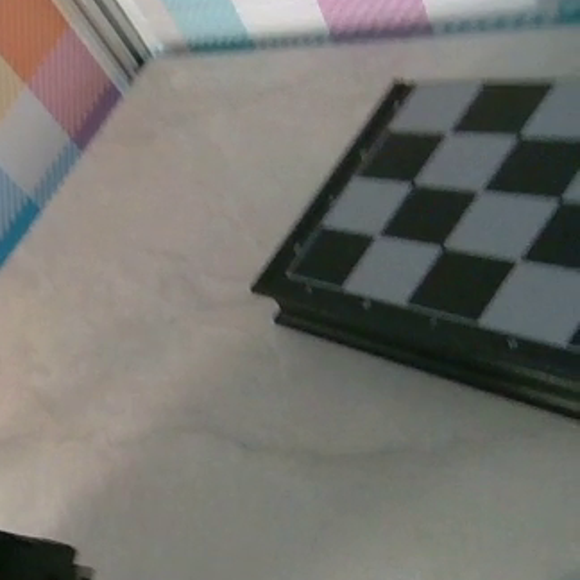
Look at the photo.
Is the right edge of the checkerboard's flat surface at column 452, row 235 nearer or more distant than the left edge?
nearer
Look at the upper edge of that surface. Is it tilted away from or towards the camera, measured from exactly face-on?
away from the camera
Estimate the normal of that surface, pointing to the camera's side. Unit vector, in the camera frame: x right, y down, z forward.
(-0.37, -0.56, -0.74)
